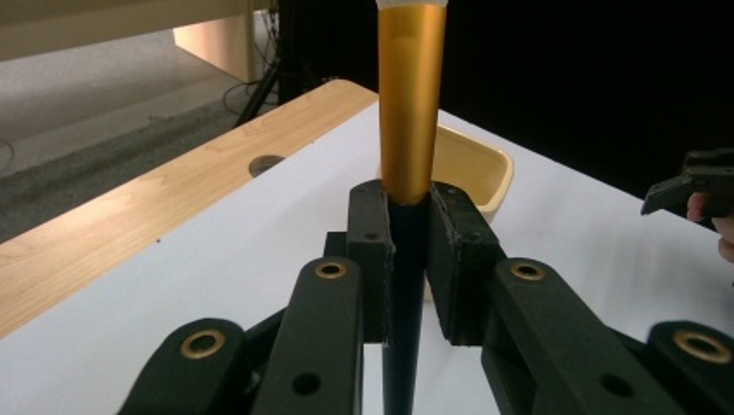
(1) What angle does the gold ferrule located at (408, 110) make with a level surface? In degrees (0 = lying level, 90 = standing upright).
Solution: 73 deg.
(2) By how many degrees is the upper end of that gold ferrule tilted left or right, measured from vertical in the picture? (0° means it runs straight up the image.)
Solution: 4 deg right.
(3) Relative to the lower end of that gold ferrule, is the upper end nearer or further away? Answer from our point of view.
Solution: Nearer.
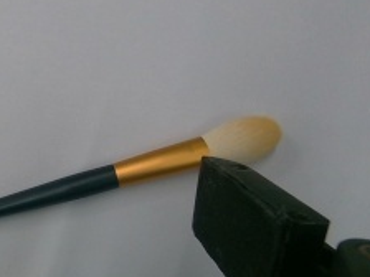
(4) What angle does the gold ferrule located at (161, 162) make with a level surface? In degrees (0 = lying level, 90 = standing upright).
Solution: 0 deg.
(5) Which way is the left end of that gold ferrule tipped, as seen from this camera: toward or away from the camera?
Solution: Toward.
